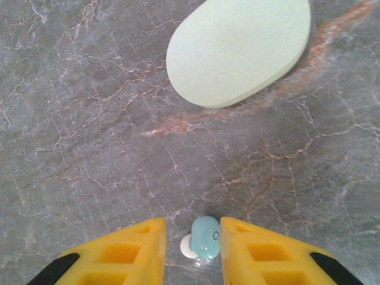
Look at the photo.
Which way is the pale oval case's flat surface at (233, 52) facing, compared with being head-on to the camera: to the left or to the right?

left

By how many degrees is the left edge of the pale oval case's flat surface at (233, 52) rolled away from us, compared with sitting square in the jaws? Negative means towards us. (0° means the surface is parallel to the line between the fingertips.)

20

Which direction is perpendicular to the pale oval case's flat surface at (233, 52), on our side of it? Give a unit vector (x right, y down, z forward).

[-0.36, 0.15, -0.92]

